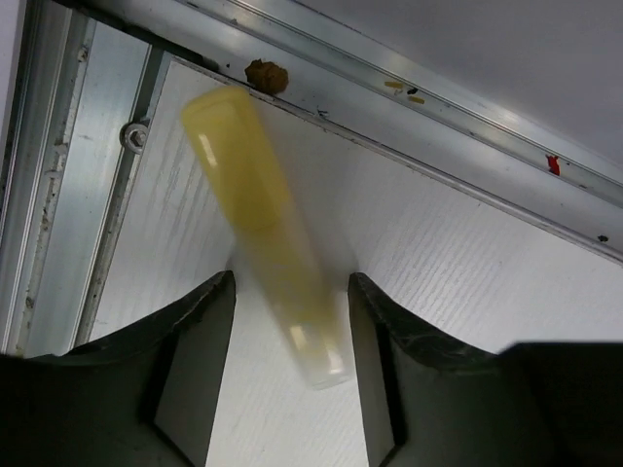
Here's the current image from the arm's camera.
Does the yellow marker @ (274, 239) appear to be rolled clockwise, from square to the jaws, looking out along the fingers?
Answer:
No.
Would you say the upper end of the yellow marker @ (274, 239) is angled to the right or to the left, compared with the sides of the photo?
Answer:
Left.
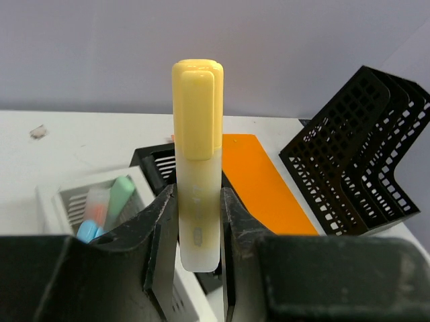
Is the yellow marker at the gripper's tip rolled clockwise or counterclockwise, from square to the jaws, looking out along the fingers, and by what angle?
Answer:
0 degrees.
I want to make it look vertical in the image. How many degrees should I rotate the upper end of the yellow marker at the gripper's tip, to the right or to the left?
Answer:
Turn it 1 degree right.
